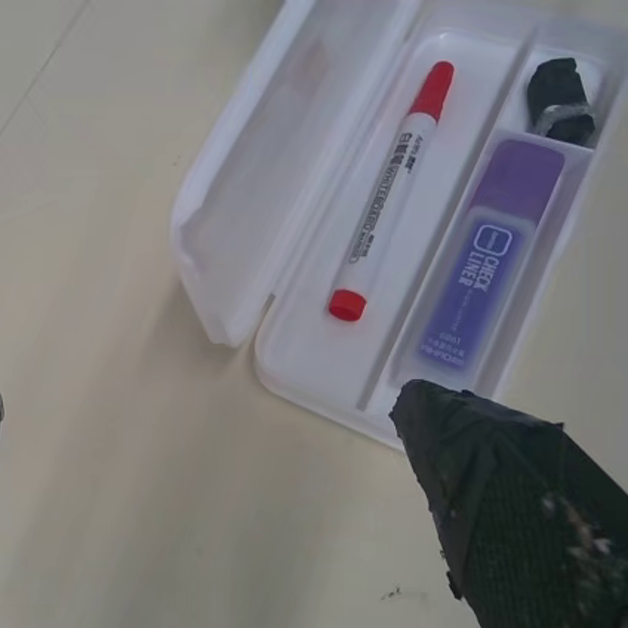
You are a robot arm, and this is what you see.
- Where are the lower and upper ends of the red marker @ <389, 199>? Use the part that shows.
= <340, 319> and <444, 62>
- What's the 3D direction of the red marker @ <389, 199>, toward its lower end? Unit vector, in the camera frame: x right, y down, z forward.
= x=-0.34, y=0.86, z=-0.39
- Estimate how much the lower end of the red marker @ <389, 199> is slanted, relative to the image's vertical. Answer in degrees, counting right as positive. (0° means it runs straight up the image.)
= -22
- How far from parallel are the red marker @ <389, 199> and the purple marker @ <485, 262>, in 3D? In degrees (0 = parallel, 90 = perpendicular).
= 3°
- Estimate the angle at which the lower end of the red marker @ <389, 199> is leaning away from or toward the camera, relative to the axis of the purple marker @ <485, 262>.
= 2° toward the camera
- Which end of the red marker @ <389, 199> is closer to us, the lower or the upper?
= The lower end
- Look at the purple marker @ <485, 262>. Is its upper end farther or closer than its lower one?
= Farther
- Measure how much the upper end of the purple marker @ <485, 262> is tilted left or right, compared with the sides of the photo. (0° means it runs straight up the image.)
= 22° right
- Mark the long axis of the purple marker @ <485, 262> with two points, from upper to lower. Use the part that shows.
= <534, 143> and <442, 369>
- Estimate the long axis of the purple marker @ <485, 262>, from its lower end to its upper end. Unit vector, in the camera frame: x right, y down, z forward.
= x=0.38, y=-0.86, z=0.35
